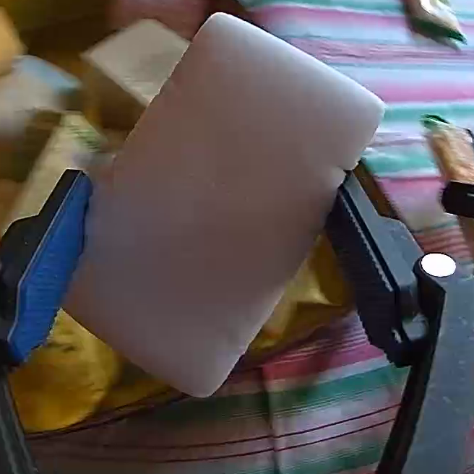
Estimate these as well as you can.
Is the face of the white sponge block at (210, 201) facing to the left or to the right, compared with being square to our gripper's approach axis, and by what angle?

9° to the left

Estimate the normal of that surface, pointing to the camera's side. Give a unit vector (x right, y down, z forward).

x=-0.04, y=0.01, z=-1.00

